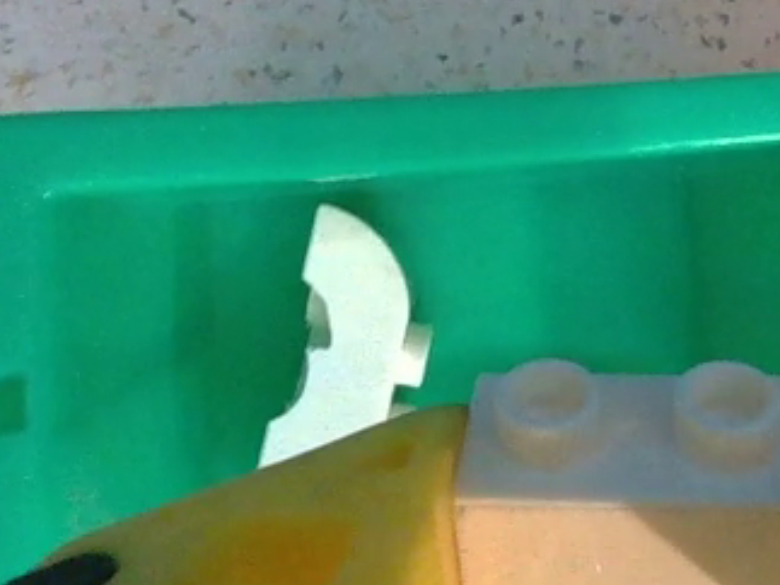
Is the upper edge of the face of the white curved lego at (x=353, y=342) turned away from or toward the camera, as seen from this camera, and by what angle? Toward the camera by 8 deg
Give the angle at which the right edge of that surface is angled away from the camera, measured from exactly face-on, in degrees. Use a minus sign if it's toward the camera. -5
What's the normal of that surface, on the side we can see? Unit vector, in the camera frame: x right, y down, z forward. (-0.05, 0.08, -0.99)
